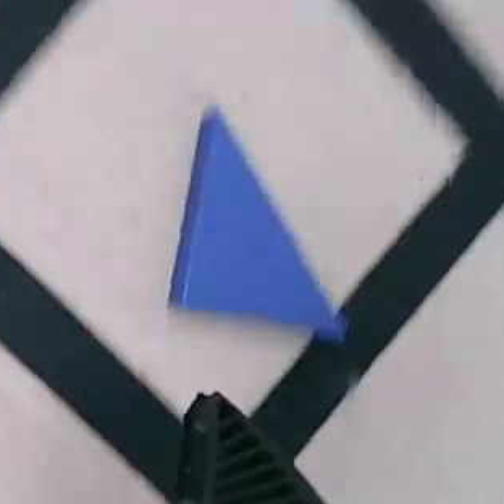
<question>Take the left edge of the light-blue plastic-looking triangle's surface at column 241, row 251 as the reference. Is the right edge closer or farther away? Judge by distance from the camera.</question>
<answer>Farther away.</answer>
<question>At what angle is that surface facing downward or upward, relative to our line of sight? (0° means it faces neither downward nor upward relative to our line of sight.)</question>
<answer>Upward by 1°.</answer>
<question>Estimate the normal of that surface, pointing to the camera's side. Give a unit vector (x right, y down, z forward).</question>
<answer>[0.44, -0.01, -0.90]</answer>
